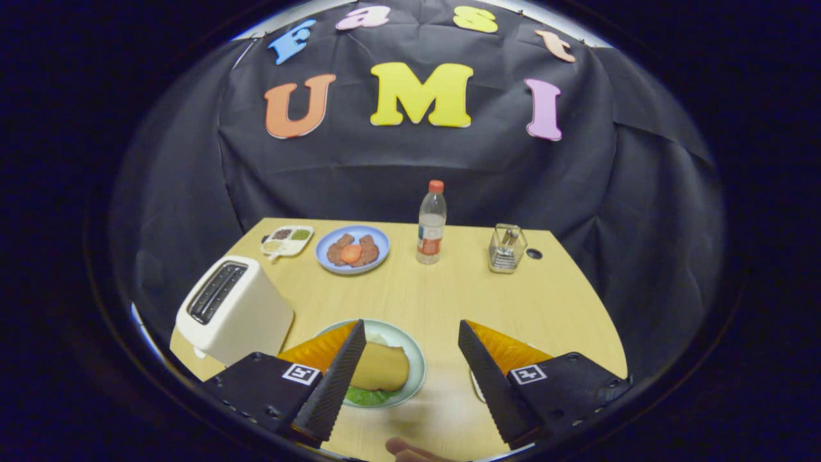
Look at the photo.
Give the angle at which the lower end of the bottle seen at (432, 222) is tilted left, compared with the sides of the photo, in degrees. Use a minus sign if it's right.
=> 6
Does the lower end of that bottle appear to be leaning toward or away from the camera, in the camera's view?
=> away from the camera
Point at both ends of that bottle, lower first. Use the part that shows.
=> (427, 264) and (436, 180)
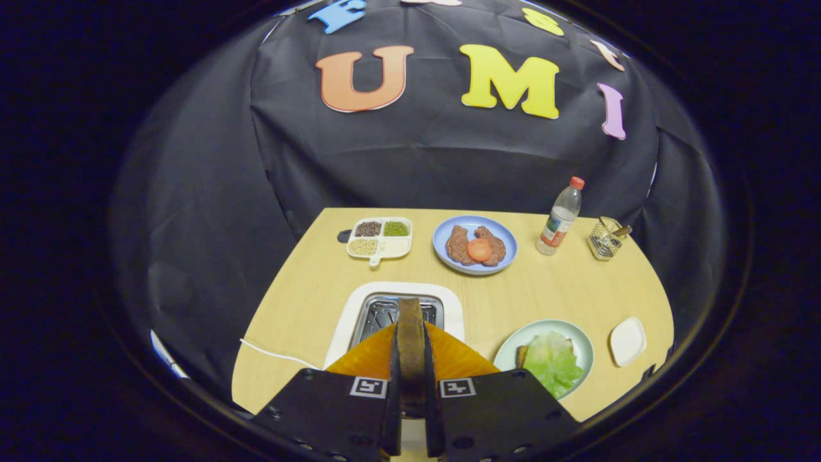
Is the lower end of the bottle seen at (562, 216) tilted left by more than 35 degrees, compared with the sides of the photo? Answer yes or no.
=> no
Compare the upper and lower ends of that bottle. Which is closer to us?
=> the upper end
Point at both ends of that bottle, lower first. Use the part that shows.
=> (542, 253) and (578, 177)
